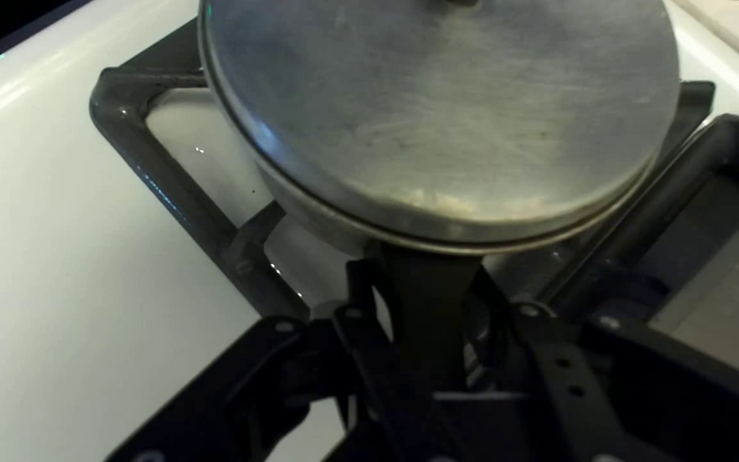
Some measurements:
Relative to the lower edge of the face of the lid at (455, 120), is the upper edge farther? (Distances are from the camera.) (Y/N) Y
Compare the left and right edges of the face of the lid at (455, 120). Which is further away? The right edge
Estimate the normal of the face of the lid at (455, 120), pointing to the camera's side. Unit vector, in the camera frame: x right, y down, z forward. [0.15, -0.30, -0.94]
